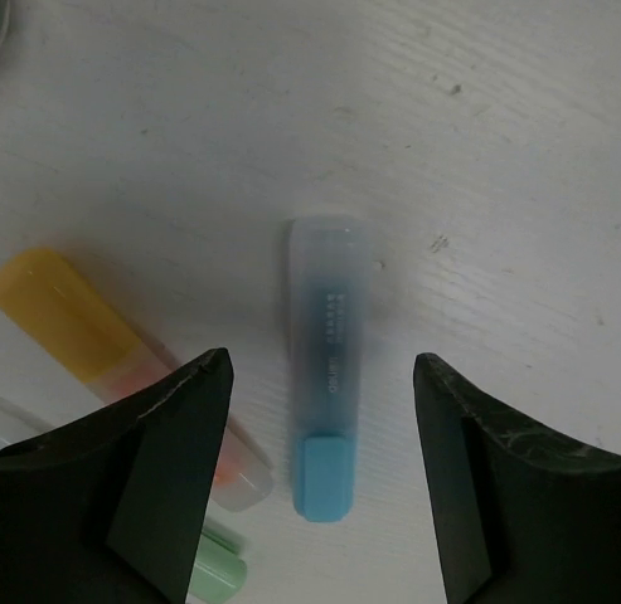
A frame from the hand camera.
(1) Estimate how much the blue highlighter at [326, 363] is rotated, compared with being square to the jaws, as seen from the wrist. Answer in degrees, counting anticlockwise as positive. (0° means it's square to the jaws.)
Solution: -1
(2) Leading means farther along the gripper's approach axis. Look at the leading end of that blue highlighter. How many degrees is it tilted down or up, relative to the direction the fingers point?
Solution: 56° up
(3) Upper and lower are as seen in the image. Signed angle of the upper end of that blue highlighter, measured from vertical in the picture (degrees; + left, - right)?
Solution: 0
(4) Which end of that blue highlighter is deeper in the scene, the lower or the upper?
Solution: lower
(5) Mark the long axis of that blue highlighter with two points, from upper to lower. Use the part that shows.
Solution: [328, 215] and [325, 521]
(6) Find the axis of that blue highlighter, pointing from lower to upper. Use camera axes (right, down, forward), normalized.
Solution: x=0.00, y=-0.96, z=-0.28
